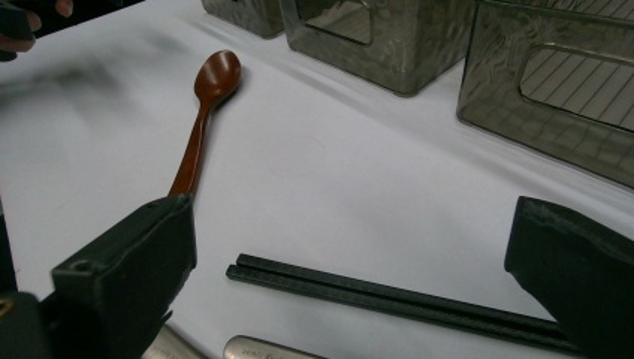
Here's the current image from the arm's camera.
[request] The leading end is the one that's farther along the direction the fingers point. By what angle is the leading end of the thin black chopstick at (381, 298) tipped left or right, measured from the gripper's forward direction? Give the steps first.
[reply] Ends: left (228, 264); right (577, 341)
Axis, right to left (right, down, forward): [-0.95, -0.11, 0.30]
Fingers: [-0.01, -0.31, 0.95]
Result: 71° left
